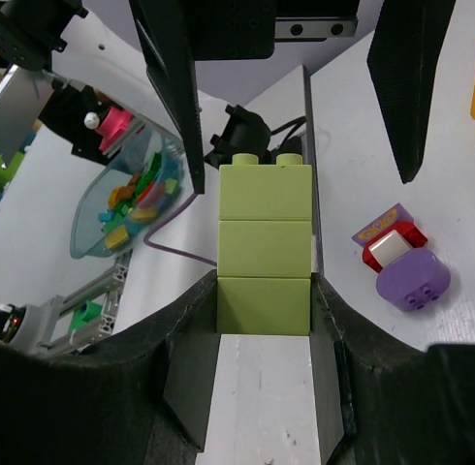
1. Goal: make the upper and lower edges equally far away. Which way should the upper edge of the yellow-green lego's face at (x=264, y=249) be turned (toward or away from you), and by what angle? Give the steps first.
Normal (right, down, forward): [-0.14, -0.05, -0.99]
Result: Turn it 1° toward me.
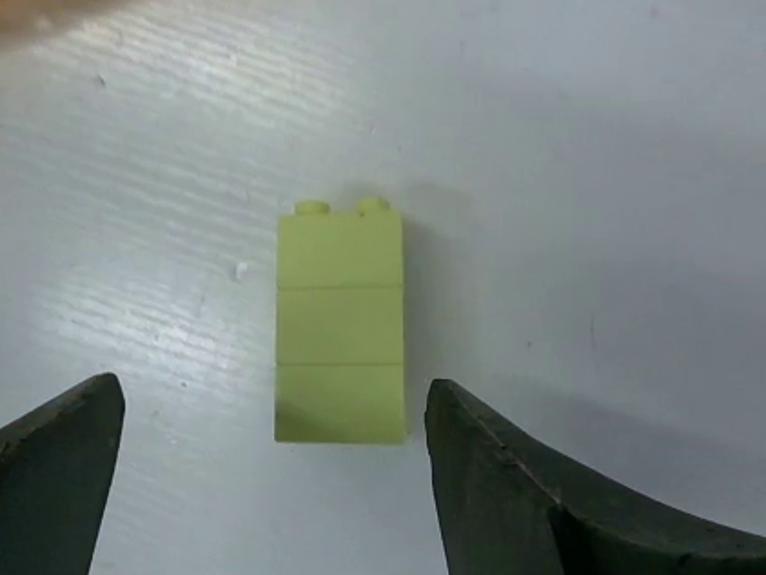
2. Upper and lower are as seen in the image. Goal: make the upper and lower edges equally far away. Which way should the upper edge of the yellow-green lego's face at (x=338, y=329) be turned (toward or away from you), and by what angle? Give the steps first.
Normal (right, down, forward): [-0.09, -0.16, -0.98]
Result: Turn it 6° toward me.
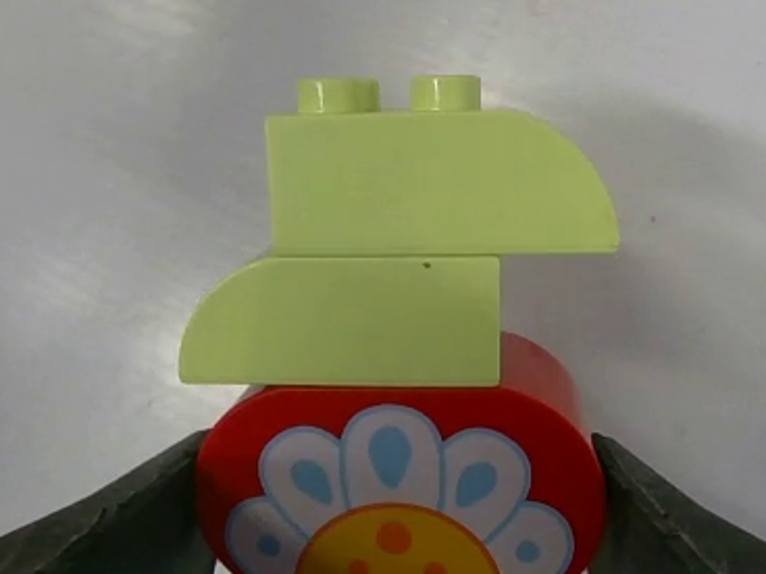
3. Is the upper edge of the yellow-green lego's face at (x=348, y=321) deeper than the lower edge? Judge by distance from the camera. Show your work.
Normal (right, down, forward): [-0.16, 0.23, -0.96]
Result: No.
